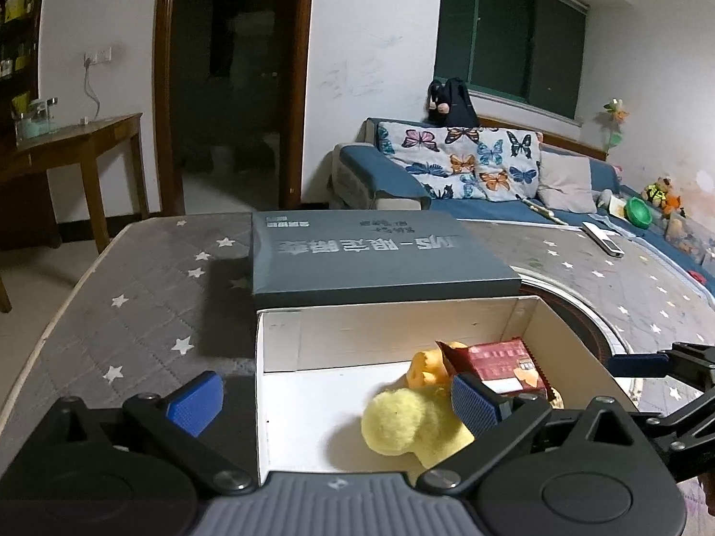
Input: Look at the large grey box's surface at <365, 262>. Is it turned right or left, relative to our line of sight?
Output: right
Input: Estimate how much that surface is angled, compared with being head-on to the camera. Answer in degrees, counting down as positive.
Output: -62
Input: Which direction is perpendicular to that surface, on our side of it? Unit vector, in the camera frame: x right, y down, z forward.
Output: x=0.10, y=-0.87, z=-0.48
